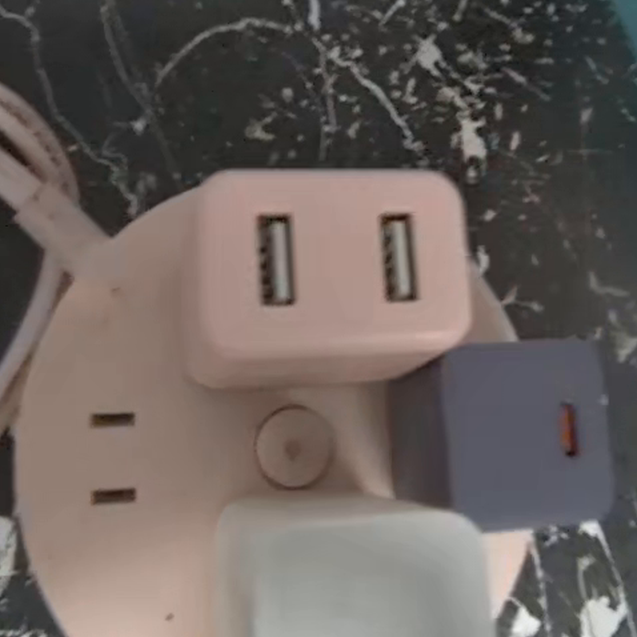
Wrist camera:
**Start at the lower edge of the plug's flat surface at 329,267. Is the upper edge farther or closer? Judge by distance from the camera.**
Farther.

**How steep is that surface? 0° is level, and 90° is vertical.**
3°.

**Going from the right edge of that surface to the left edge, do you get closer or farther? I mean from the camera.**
Closer.

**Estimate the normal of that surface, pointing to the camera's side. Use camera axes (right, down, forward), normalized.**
x=0.17, y=-0.18, z=-0.97

